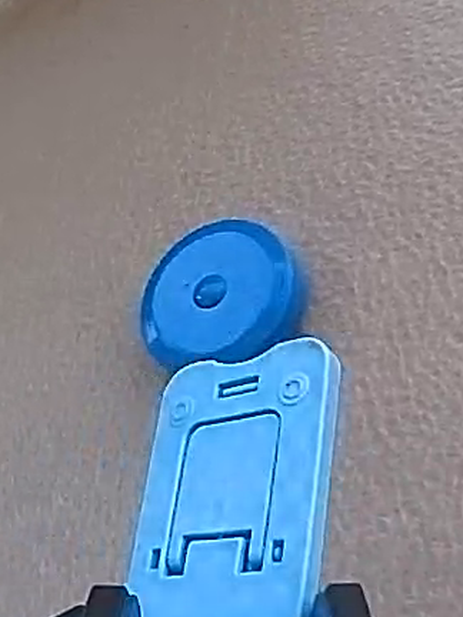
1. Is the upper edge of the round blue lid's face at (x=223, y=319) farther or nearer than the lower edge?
farther
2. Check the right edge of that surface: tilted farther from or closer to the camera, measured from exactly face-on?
closer
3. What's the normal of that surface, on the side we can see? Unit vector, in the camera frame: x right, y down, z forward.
(-0.48, -0.42, -0.77)
